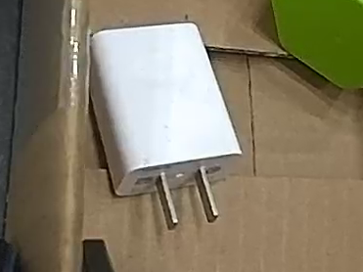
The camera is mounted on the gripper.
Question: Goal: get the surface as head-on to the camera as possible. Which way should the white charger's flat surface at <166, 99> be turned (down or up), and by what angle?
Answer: turn it down by 26 deg

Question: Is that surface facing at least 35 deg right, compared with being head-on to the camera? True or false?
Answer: false

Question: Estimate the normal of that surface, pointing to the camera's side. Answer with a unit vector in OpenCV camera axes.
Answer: (0.30, -0.38, -0.87)

